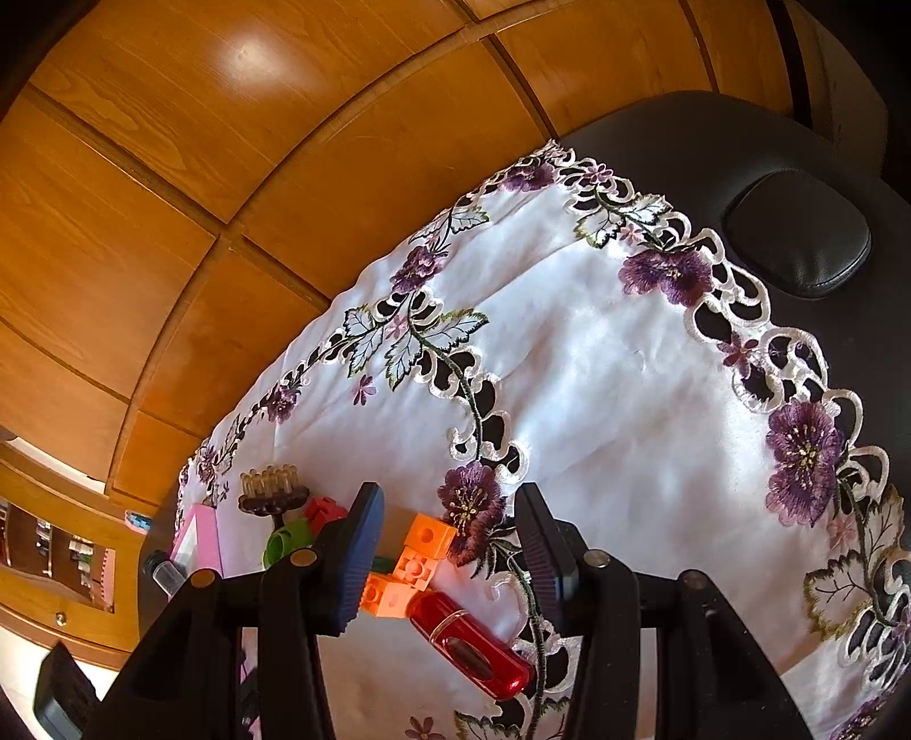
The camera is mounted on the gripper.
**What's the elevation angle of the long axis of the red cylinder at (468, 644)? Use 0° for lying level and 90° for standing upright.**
2°.

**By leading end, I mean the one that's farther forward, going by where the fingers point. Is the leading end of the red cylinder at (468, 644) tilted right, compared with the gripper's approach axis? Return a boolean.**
False

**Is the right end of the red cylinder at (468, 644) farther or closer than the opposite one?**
Closer.

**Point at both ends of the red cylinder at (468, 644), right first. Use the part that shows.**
(522, 689) and (418, 594)

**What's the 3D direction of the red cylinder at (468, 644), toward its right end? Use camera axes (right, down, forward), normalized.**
[0.66, 0.27, -0.71]

